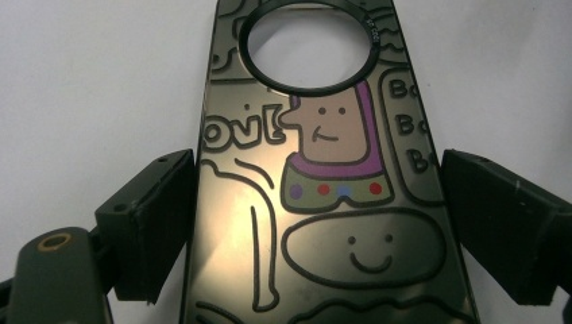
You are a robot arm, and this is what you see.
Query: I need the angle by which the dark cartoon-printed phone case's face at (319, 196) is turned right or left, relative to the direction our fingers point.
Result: 1° left
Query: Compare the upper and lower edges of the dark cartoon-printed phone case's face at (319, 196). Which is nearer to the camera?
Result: Lower
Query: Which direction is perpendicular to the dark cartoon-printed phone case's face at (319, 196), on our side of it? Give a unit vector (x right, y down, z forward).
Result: (-0.02, -0.43, -0.90)
